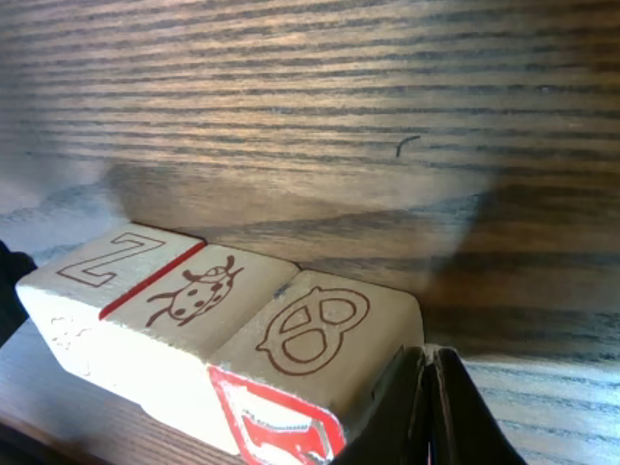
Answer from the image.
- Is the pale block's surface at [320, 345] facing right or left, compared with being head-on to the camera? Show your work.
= Normal (right, down, forward): x=-0.19, y=-0.82, z=-0.54
Result: left
